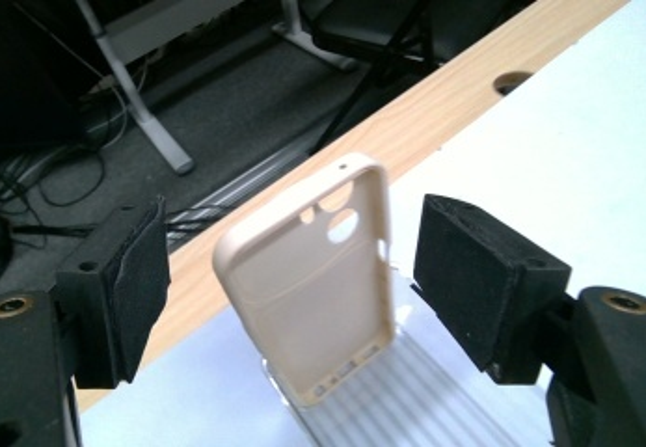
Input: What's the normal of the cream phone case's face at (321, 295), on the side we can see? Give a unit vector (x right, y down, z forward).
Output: [0.59, 0.50, -0.64]
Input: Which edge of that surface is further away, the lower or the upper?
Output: lower
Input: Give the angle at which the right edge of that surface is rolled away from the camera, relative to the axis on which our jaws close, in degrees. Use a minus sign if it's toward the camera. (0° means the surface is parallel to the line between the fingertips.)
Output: 30
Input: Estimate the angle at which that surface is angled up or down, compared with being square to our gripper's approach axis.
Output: 18° down
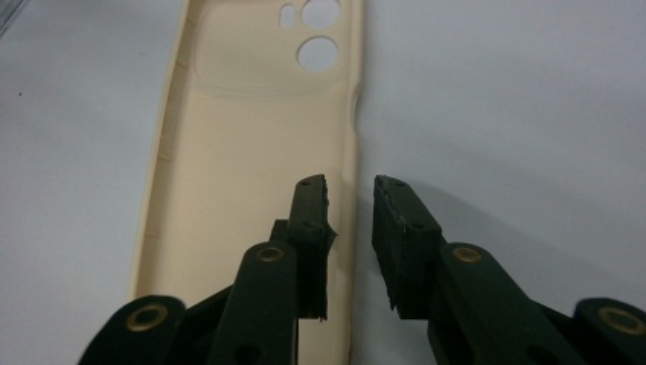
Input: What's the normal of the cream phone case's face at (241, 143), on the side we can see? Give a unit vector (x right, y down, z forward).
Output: [-0.23, -0.23, -0.95]
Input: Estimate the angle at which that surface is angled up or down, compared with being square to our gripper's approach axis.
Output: 31° up
